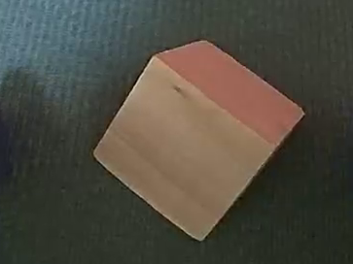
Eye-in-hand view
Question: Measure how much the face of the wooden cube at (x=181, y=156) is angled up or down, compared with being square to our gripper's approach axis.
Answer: 10° up.

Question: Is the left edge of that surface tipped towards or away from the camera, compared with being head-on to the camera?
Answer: Away from the camera.

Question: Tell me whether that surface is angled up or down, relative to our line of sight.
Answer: Down.

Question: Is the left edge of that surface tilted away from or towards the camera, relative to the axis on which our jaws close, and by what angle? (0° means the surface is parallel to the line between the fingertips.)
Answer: 29° away from the camera.

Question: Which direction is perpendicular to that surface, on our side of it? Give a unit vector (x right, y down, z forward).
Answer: (-0.49, 0.35, -0.80)

